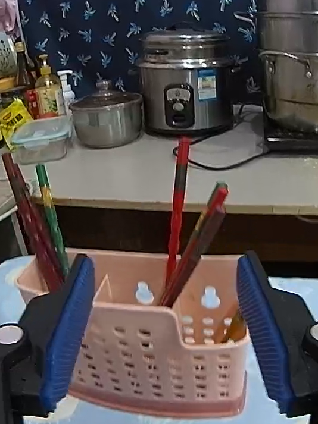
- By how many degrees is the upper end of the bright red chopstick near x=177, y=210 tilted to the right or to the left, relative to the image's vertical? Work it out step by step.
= Ends: upper x=184, y=136; lower x=169, y=285
Result: 6 deg right.
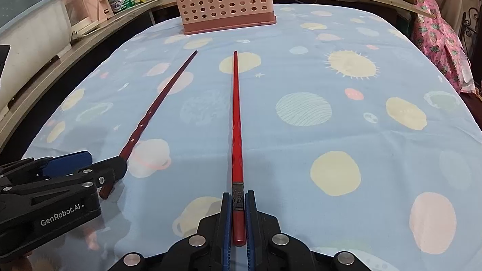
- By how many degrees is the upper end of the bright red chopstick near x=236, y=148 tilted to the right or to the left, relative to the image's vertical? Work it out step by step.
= Ends: upper x=235, y=51; lower x=238, y=246
Result: 1 deg left.
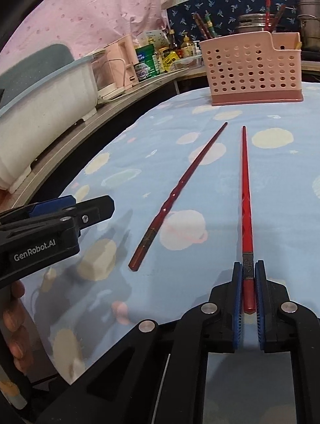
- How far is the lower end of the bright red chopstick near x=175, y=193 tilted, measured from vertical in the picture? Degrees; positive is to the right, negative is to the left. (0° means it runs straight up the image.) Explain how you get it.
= Ends: lower x=131, y=270; upper x=226, y=122
Result: -33
